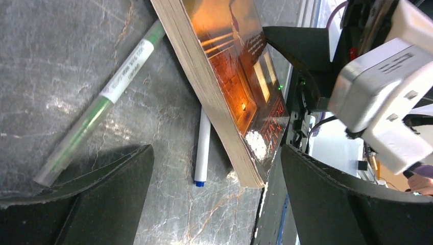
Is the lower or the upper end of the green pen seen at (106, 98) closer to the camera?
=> lower
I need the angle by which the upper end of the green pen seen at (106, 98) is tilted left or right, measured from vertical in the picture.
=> right by 38°
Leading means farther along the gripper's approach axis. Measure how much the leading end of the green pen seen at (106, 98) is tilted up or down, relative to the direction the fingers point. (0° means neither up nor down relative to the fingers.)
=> up by 14°
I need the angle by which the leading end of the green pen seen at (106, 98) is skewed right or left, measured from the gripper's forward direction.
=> right by 25°
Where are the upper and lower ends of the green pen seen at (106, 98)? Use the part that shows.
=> (163, 24) and (40, 184)
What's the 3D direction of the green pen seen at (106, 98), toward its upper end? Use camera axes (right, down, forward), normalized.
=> (0.41, -0.82, 0.39)
